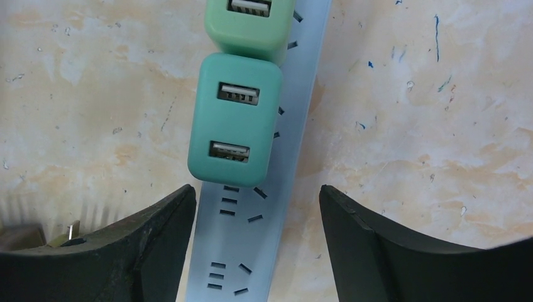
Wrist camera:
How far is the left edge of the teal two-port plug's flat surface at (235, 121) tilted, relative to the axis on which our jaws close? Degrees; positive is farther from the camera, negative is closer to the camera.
0
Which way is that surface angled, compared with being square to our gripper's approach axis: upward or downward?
Up.
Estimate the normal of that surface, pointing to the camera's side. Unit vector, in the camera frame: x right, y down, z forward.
(0.01, 0.17, -0.99)
